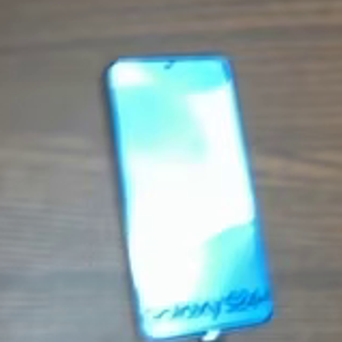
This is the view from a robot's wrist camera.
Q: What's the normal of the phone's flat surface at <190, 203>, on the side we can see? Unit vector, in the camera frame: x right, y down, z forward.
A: x=0.25, y=-0.27, z=-0.93
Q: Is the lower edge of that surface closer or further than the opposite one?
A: Closer
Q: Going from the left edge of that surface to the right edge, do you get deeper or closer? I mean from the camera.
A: Deeper
